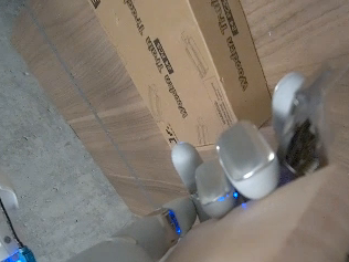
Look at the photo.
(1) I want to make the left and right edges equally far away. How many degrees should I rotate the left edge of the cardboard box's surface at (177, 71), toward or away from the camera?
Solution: Turn it 47 deg toward the camera
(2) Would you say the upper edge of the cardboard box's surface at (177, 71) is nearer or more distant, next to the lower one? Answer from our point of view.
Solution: Nearer
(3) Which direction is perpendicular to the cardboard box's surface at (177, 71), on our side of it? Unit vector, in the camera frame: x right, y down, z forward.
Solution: [-0.69, 0.48, -0.54]
